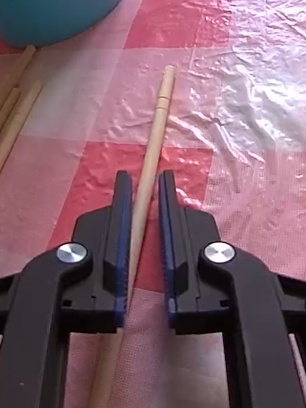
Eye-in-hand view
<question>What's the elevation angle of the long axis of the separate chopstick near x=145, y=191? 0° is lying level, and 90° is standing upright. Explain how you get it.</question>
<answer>Ends: upper x=168, y=64; lower x=122, y=317
Axis, lower to upper (right, down, forward): [0.15, -0.90, 0.40]
Up: [-0.26, -0.38, -0.89]
Result: 3°</answer>
